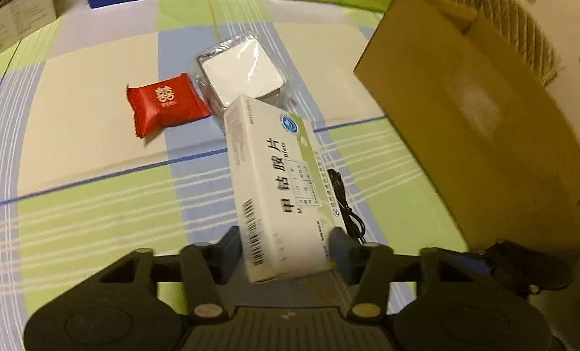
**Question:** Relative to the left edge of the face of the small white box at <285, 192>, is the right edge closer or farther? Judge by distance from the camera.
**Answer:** farther

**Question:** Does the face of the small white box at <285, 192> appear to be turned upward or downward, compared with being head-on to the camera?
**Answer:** up

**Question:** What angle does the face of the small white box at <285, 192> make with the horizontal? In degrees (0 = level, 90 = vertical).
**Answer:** 23°

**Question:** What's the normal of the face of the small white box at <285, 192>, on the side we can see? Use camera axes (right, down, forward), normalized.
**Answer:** [0.62, -0.46, -0.64]

